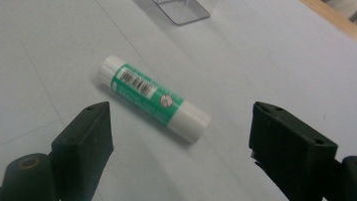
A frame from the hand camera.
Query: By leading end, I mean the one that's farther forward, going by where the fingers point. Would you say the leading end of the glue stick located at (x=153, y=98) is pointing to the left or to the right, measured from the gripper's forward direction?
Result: left
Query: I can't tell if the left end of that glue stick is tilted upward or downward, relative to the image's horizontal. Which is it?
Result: up
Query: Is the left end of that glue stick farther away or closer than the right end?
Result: farther away
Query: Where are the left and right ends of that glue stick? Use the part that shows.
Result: (x=102, y=63) and (x=203, y=131)
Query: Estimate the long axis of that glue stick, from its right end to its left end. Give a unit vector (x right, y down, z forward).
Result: (-0.83, -0.55, 0.08)
